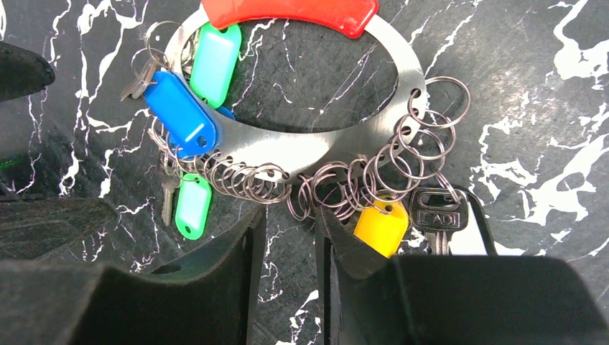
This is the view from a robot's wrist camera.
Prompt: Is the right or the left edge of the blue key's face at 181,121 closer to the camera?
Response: the right edge

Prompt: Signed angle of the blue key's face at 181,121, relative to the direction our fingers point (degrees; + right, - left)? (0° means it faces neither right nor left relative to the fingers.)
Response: -9

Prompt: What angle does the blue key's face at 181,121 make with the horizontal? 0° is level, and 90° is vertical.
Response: 15°

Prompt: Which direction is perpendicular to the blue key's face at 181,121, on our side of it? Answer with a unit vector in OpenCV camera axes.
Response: x=-0.12, y=0.24, z=-0.96

